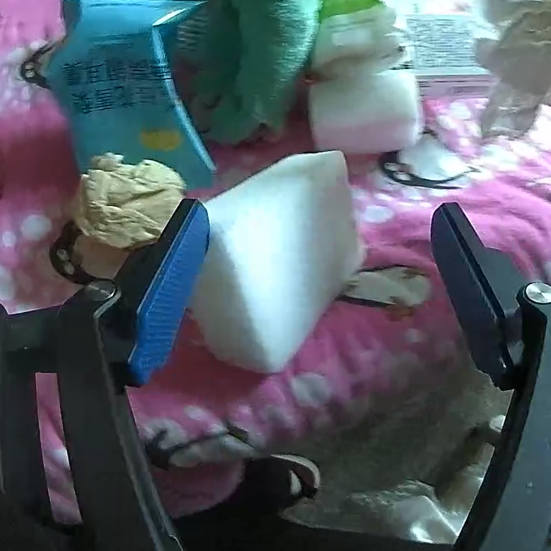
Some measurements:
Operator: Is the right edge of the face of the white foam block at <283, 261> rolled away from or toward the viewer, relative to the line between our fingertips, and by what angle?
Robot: Away by 51 degrees.
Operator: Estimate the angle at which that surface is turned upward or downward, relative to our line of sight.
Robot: Down by 7 degrees.
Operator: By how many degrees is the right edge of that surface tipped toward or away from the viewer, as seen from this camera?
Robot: Away by 48 degrees.
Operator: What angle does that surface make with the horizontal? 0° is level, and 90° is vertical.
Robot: 47 degrees.
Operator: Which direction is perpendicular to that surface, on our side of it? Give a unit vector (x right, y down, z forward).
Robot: x=0.72, y=0.11, z=-0.68
